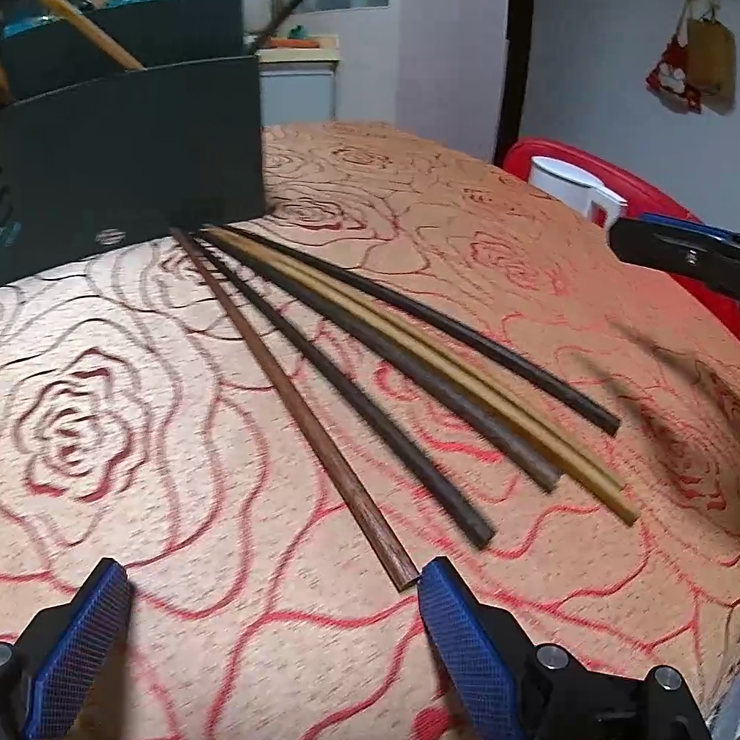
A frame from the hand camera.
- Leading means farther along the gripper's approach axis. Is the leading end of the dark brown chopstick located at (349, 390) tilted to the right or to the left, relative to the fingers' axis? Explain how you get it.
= Ends: upper (199, 248); lower (489, 543)
Axis, lower to upper (right, down, forward): (-0.62, -0.57, 0.54)
Fingers: (-0.23, -0.09, 0.97)
Result: left
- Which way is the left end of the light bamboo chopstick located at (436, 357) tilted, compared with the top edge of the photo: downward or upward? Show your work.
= Ends: left (211, 226); right (637, 519)
Result: up
